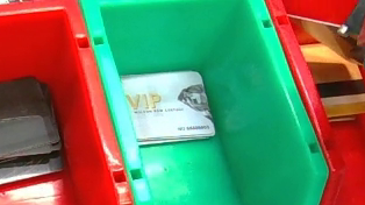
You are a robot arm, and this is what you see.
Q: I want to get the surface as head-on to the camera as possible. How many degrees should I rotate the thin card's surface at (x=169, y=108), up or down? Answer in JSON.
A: {"turn": "down", "degrees": 34}
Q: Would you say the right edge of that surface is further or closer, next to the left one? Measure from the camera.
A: Further.
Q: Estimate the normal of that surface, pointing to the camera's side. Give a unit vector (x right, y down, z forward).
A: x=0.35, y=-0.53, z=-0.77
